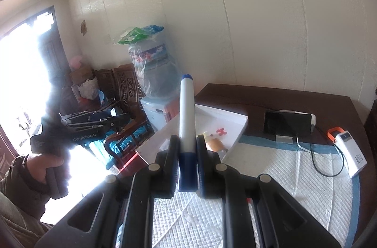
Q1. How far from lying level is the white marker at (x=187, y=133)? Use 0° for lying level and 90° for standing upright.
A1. 18°

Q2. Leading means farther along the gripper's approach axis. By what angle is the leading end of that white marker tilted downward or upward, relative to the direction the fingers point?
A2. 32° up

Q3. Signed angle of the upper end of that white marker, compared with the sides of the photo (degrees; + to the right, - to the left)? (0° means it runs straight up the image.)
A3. -1

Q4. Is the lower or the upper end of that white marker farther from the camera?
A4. upper

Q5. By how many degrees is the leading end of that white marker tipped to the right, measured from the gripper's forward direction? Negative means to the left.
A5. -1

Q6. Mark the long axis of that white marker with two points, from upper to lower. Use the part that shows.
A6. (x=187, y=74) and (x=188, y=191)

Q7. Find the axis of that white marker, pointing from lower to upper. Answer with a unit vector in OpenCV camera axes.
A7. x=-0.01, y=-0.83, z=0.56

